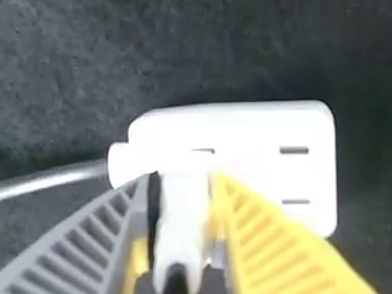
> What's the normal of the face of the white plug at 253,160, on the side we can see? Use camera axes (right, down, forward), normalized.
x=-0.10, y=0.14, z=-0.99
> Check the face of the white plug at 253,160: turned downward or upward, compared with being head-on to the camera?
down
